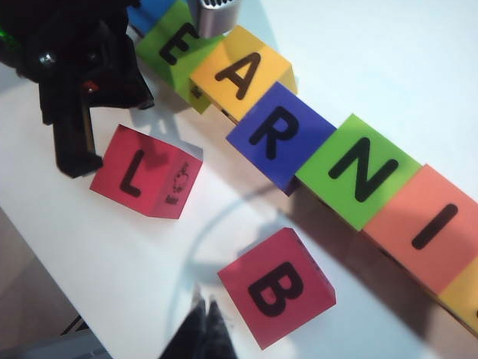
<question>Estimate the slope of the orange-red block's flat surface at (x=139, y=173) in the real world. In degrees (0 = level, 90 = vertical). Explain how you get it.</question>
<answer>Normal (right, down, forward): (-0.22, -0.13, -0.97)
Up: (-0.24, -0.14, -0.96)
Result: 1 degree</answer>
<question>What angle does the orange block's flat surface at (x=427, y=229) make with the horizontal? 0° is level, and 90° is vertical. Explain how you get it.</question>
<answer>Normal (right, down, forward): (-0.24, -0.14, -0.96)
Up: (-0.24, -0.14, -0.96)
Result: 0 degrees</answer>
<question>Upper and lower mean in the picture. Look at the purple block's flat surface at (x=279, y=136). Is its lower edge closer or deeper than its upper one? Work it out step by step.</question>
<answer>Normal (right, down, forward): (-0.24, -0.13, -0.96)
Result: closer</answer>
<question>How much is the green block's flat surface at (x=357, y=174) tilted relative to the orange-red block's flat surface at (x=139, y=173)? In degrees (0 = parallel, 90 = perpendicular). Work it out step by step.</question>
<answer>Normal (right, down, forward): (-0.24, -0.14, -0.96)
Other normal: (-0.22, -0.13, -0.97)
Result: 1 degree</answer>
